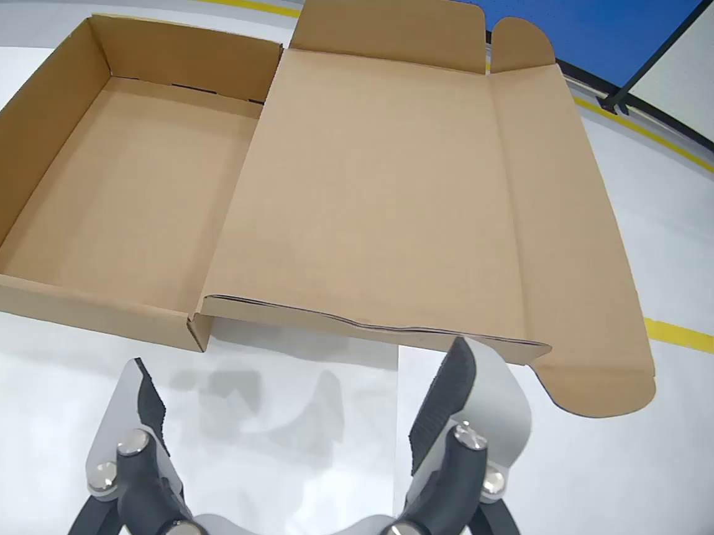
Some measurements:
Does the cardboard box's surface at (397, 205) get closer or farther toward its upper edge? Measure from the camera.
farther

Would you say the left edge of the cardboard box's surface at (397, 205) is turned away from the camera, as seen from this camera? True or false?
false

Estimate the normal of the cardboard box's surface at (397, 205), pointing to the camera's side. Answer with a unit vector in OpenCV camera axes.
[0.17, -0.49, -0.86]

